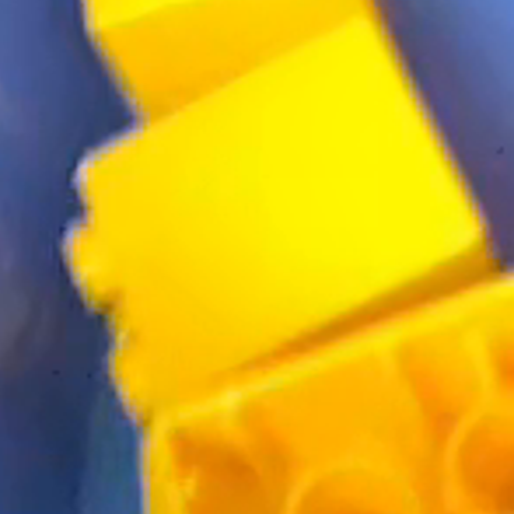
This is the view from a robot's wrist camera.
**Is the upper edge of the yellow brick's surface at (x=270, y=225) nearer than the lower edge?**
no

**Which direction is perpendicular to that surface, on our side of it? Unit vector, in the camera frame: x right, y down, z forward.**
x=-0.26, y=-0.47, z=-0.85

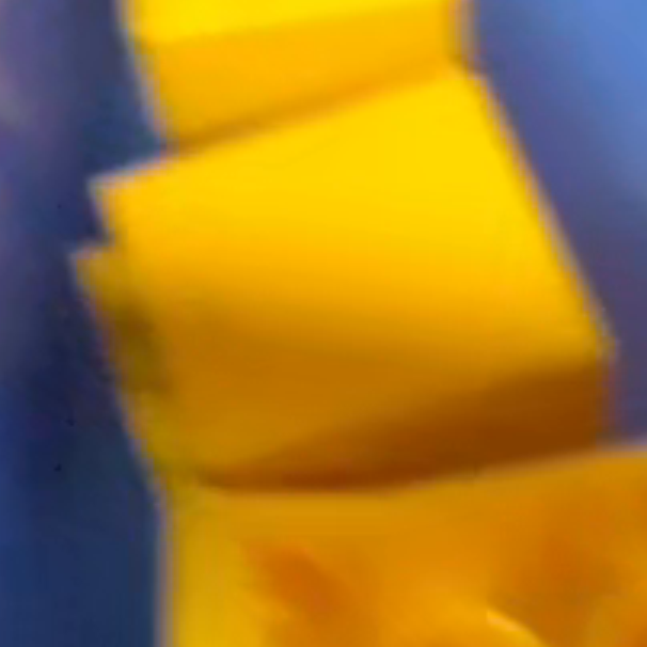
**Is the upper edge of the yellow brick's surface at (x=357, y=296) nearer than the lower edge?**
no

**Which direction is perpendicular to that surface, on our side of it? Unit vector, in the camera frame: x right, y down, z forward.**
x=-0.06, y=-0.38, z=-0.92

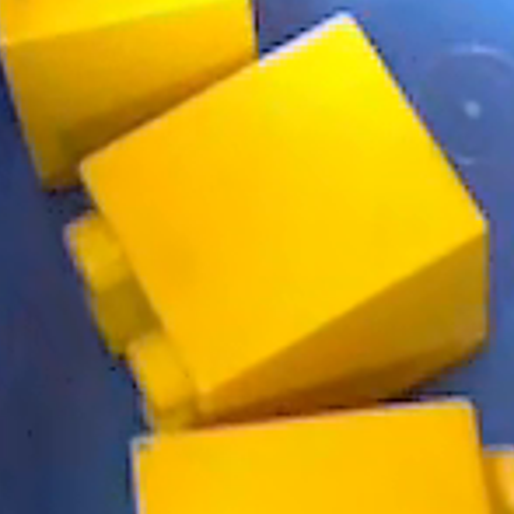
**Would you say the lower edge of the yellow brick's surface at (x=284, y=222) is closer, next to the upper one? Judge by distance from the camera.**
yes

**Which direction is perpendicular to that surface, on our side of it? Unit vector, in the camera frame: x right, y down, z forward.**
x=-0.07, y=-0.36, z=-0.93

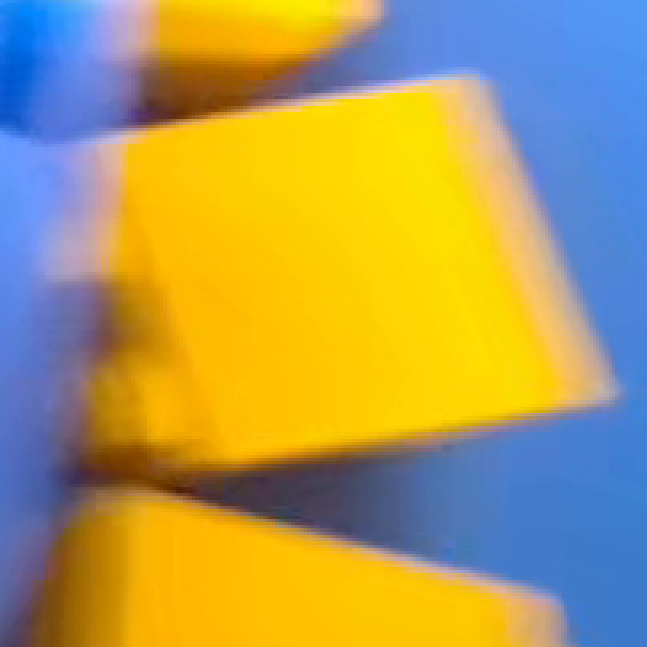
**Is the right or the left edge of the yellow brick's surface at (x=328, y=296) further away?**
the right edge

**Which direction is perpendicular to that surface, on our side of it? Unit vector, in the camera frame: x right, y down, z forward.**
x=0.35, y=-0.13, z=-0.93

